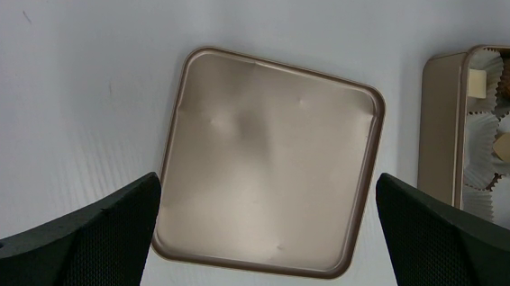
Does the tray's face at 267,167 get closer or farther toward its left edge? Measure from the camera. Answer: closer
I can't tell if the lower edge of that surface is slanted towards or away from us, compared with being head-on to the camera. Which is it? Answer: away
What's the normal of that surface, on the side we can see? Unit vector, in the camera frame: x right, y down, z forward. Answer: [0.14, 0.09, -0.99]
